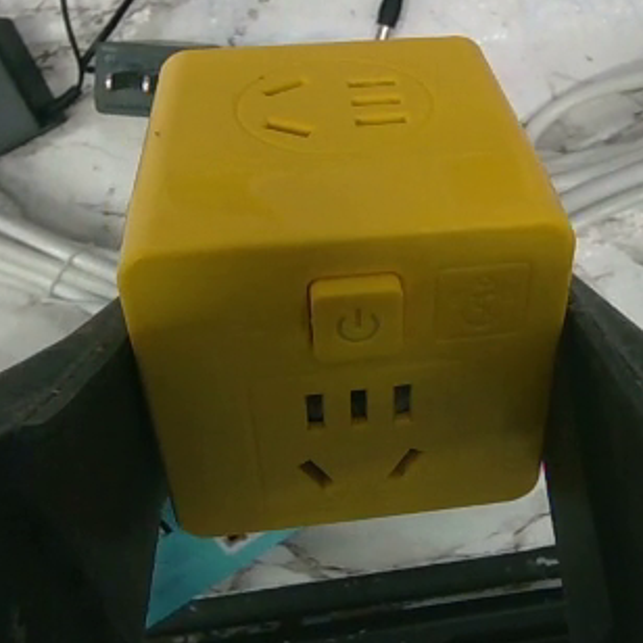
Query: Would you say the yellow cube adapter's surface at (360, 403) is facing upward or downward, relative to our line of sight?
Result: Down.
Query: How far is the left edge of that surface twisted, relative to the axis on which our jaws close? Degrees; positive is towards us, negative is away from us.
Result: 9
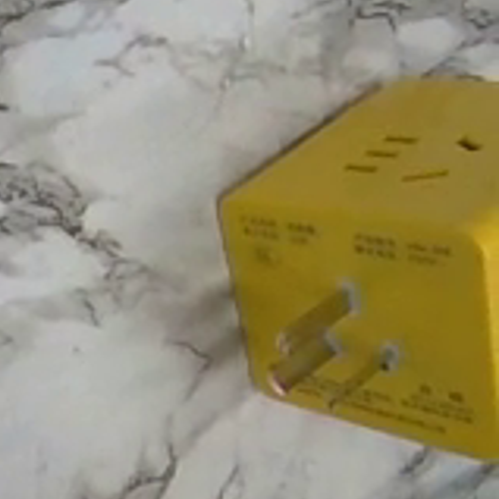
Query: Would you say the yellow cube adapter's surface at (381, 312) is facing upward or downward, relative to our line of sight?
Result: Down.
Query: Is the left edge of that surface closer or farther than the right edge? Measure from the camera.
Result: Farther.
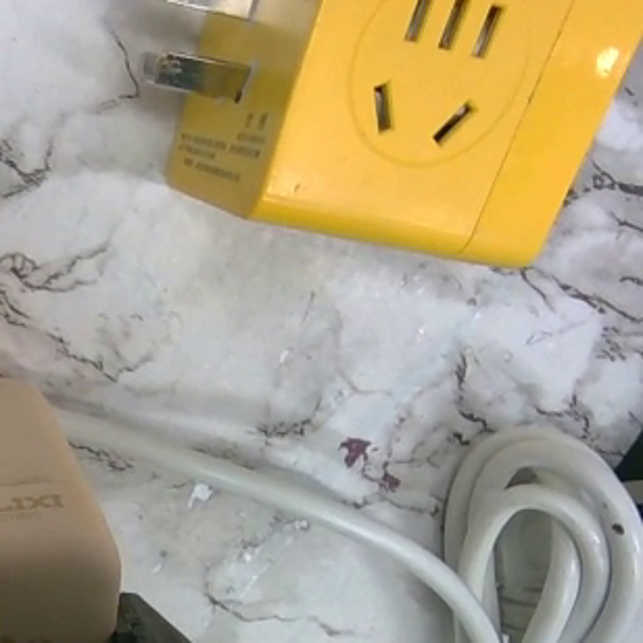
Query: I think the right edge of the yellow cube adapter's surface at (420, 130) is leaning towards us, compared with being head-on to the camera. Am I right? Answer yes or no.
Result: No.
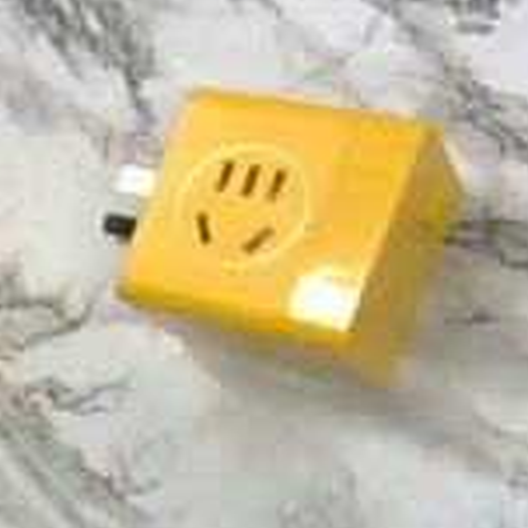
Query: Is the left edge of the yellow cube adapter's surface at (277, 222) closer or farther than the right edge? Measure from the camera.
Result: Farther.
